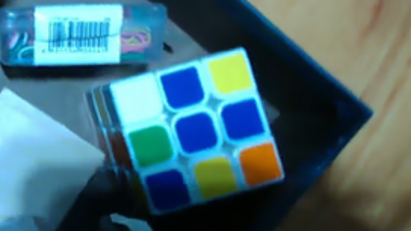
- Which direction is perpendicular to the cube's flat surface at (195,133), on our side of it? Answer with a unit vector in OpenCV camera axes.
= [0.32, -0.03, -0.95]
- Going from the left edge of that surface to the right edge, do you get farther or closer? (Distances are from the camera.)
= Farther.
